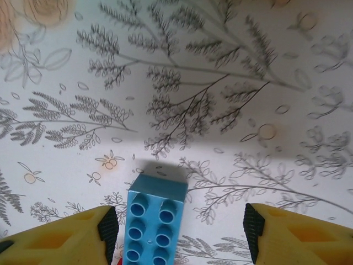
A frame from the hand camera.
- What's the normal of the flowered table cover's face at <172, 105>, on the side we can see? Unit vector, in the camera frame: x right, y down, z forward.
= (-0.17, 0.28, -0.95)
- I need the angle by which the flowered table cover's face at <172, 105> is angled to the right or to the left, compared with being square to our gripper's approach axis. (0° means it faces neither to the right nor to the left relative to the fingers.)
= 10 deg to the left.
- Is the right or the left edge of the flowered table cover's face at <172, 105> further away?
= The left edge.
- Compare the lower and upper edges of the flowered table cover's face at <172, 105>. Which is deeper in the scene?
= The lower edge.
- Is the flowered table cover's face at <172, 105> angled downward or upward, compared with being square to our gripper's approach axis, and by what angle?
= 9 deg upward.
